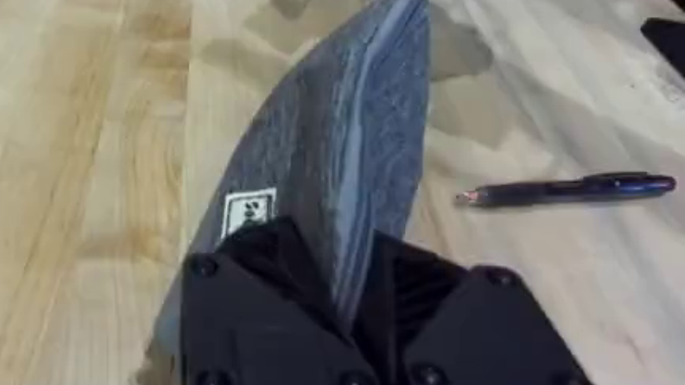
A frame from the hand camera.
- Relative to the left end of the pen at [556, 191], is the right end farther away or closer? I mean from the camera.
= farther away
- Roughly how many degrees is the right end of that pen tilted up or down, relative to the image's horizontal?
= up by 5 degrees
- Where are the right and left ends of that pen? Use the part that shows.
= [674, 182] and [457, 199]
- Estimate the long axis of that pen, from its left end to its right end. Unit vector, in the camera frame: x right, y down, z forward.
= [0.87, -0.07, 0.49]
